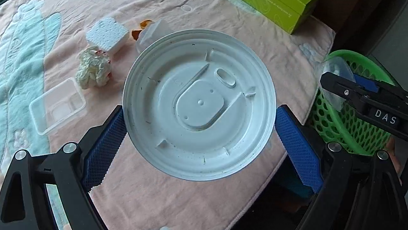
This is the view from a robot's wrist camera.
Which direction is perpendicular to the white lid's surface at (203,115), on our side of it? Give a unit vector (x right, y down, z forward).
x=0.02, y=-0.13, z=-0.99
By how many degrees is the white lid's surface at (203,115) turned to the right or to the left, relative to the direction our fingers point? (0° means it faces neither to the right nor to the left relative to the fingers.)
left by 1 degree
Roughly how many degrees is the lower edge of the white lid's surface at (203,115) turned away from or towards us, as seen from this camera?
towards by 7 degrees
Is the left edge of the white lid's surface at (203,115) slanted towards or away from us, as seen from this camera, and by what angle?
towards by 1 degree
